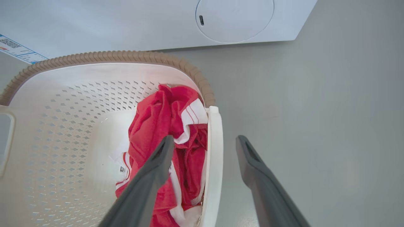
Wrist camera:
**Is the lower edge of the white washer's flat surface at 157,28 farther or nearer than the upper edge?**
farther

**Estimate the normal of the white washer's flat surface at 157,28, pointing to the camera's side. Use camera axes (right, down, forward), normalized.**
x=-0.06, y=0.98, z=-0.16

